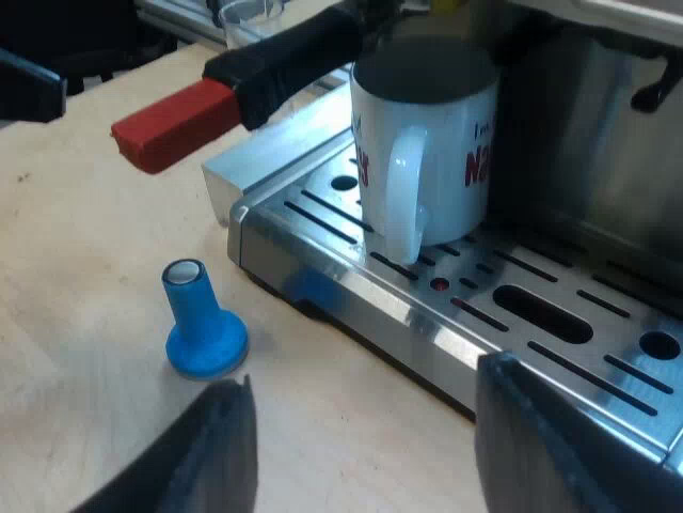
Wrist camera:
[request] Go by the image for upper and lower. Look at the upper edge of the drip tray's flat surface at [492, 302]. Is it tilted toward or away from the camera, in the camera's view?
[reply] Away from the camera
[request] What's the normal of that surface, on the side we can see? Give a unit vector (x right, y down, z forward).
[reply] (-0.10, -0.74, -0.67)
